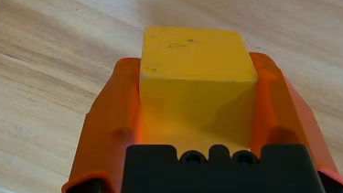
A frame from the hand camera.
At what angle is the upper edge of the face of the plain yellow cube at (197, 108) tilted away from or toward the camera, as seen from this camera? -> toward by 38°
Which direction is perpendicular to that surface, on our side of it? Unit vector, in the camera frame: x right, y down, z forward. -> x=-0.01, y=0.59, z=-0.81
